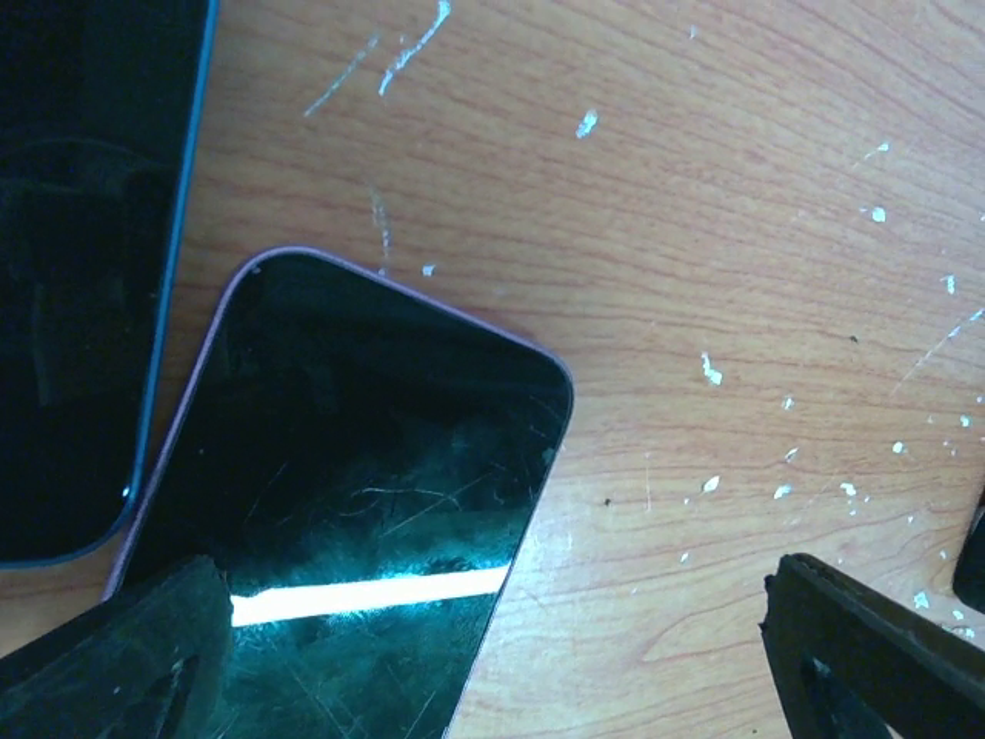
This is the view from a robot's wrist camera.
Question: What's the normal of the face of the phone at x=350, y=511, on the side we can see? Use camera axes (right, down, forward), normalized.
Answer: x=0.47, y=0.20, z=-0.86

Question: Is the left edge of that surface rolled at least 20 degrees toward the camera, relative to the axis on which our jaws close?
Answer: yes

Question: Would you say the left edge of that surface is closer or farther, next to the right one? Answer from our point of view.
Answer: closer

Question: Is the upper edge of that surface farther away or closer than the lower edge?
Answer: closer

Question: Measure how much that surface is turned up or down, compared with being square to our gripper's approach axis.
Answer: up by 12 degrees

